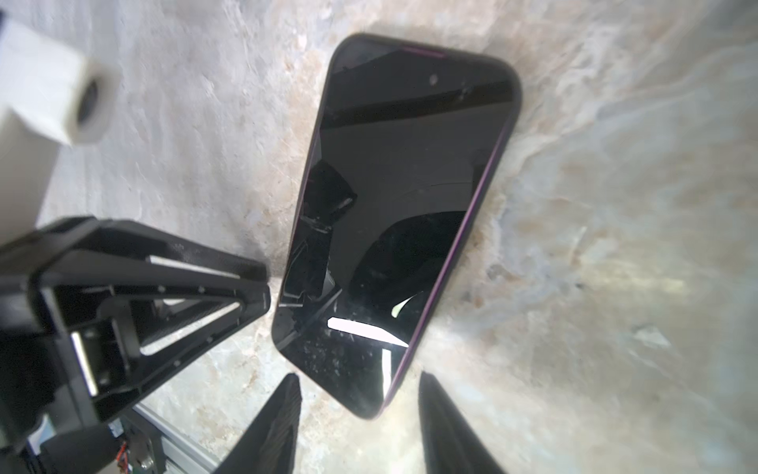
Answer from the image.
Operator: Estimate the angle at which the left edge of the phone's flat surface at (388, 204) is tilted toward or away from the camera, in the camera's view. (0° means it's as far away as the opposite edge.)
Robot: away from the camera by 21°
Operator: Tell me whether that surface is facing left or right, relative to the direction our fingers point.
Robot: left
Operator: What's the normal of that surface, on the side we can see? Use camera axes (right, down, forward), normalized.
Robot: [-0.39, 0.15, -0.91]
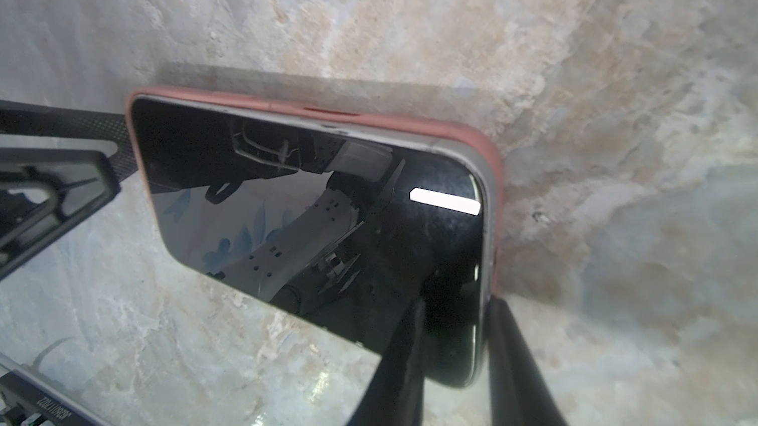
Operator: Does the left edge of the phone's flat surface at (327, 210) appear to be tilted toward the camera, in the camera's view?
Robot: no
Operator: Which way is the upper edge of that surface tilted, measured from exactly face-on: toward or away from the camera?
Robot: toward the camera
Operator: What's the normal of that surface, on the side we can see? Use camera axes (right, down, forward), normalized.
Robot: [-0.54, 0.44, -0.72]
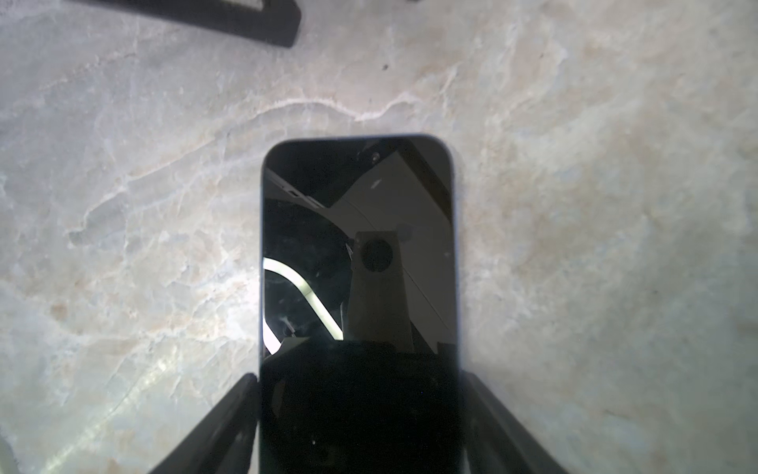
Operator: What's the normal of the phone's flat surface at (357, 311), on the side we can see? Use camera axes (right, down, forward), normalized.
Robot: [-0.05, -0.11, -0.99]
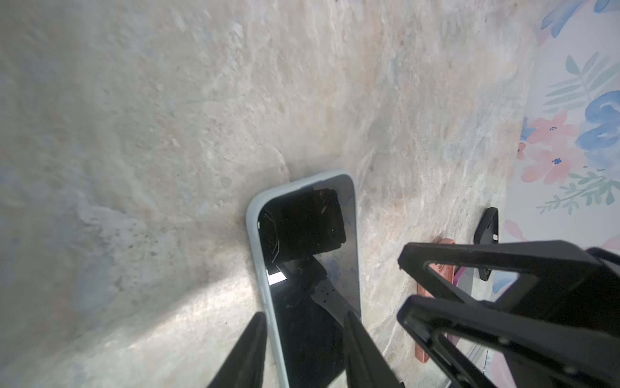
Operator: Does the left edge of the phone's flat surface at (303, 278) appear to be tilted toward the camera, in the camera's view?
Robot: yes
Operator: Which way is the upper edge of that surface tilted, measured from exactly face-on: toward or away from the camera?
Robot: toward the camera
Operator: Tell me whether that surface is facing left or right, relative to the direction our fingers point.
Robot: right
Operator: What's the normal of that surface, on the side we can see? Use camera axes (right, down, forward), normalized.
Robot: [0.60, 0.15, -0.79]
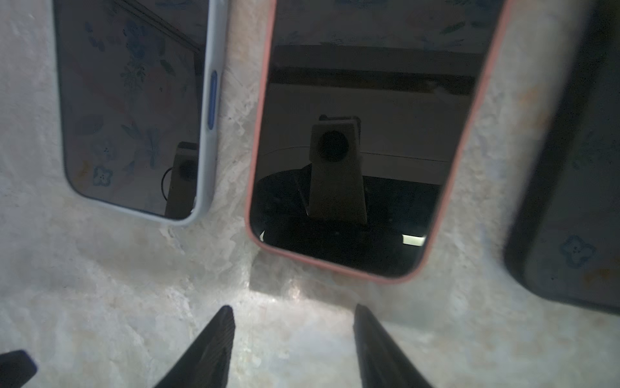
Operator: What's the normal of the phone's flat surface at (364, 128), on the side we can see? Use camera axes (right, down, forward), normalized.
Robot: [-0.11, 0.19, -0.98]
